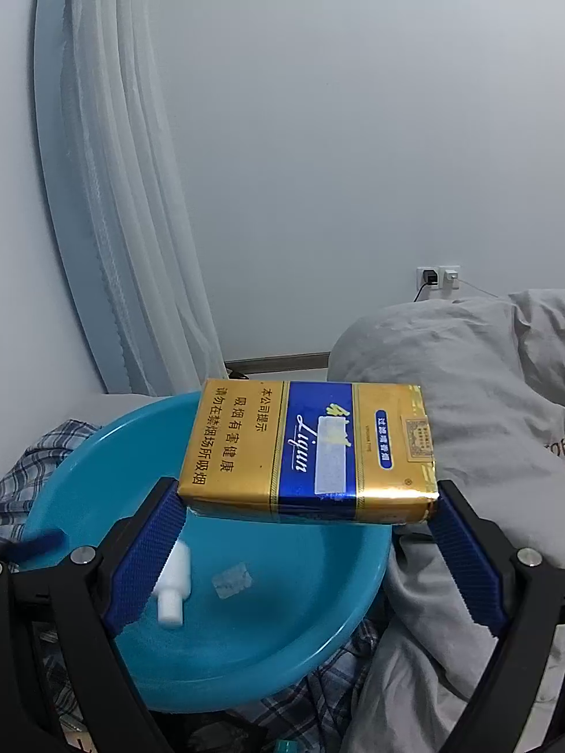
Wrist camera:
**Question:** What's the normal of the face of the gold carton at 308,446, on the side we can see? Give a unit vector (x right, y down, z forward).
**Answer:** [-0.06, -0.70, -0.71]

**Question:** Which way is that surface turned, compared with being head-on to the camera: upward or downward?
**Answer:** Upward

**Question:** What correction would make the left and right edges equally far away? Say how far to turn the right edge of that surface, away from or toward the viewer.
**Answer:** 0°

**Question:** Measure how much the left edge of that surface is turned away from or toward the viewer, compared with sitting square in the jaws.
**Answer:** Away from the viewer by 1°

